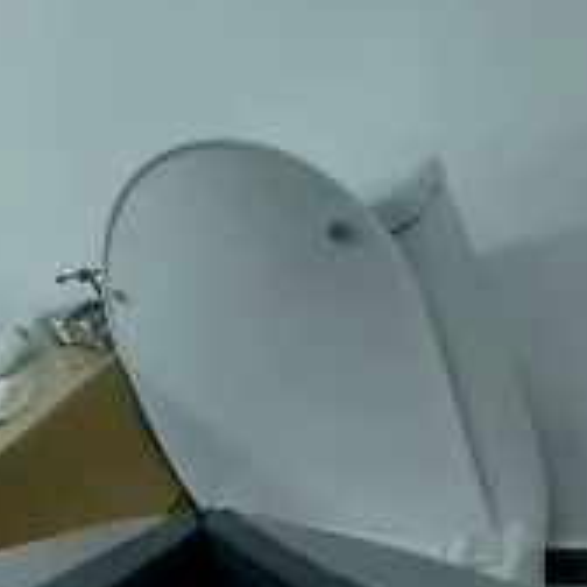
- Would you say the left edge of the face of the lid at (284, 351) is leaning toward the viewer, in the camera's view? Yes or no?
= no
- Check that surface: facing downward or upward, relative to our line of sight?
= downward
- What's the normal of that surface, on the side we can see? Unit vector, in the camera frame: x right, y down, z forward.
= (-0.51, 0.41, -0.75)
